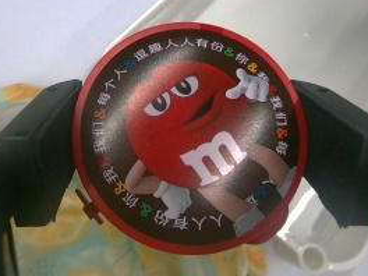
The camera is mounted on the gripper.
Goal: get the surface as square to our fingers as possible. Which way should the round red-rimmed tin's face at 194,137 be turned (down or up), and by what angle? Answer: Turn it down by 28°.
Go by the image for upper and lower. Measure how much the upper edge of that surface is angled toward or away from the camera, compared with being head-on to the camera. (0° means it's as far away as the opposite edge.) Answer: Away by 5°.
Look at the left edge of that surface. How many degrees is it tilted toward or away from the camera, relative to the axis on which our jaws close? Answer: 0°.
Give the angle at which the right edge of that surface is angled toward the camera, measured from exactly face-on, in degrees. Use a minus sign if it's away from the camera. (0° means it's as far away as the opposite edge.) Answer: -6
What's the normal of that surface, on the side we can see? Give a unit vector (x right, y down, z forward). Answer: (0.07, -0.09, -0.99)
